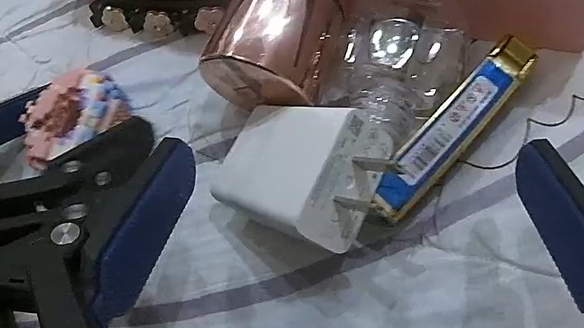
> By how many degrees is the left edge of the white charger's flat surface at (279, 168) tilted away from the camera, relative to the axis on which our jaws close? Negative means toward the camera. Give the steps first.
Normal (right, down, forward): x=-0.67, y=-0.46, z=-0.58
Line between the fingertips: x=0.99, y=0.02, z=-0.13
Result: 37
